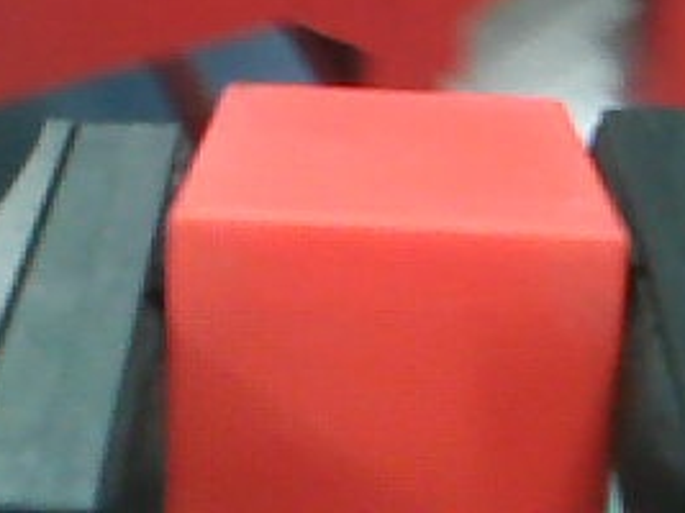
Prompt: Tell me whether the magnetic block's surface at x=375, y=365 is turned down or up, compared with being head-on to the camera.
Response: Down.

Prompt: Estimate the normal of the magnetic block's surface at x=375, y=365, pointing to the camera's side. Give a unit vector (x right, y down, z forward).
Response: (-0.01, 0.49, -0.87)

